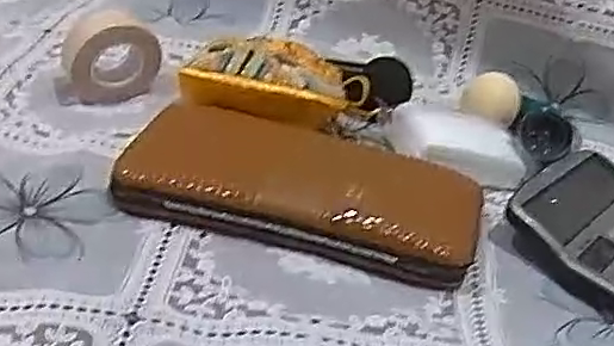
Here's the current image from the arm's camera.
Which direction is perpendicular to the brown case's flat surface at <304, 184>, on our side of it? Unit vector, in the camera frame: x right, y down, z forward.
(0.19, -0.84, -0.50)
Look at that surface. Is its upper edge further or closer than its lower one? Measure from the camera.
further
